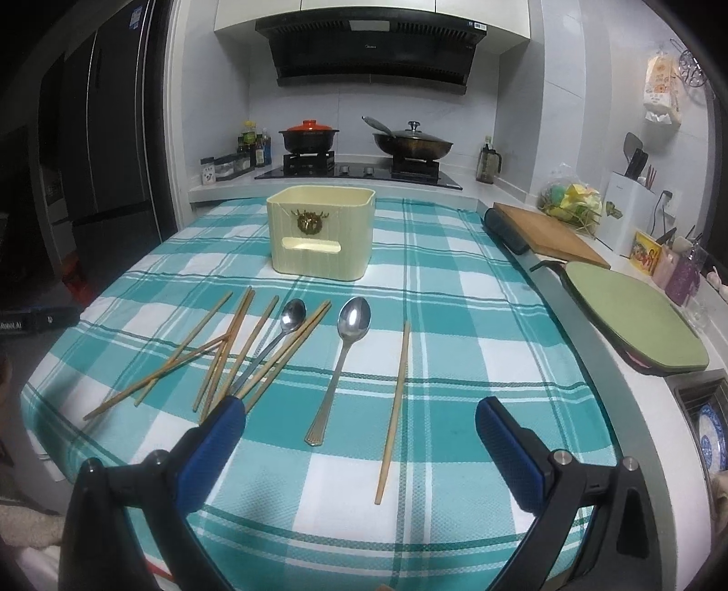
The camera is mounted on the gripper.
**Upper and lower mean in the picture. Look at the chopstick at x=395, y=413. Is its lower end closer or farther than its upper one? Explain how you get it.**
Ends: lower x=377, y=504; upper x=409, y=320
Axis, upper to lower (right, down, forward): [-0.21, 0.53, -0.82]
Result: Closer.

